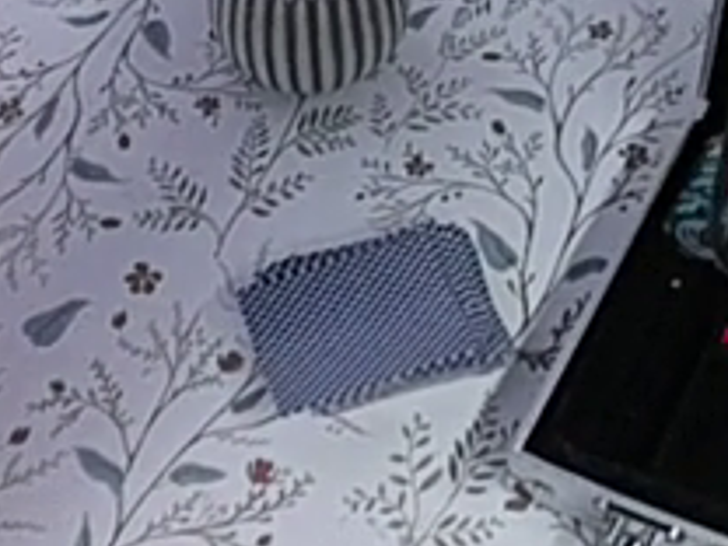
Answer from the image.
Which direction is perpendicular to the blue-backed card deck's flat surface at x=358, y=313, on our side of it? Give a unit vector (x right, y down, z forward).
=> [-0.05, -0.46, -0.88]
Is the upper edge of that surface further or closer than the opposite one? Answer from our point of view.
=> Further.
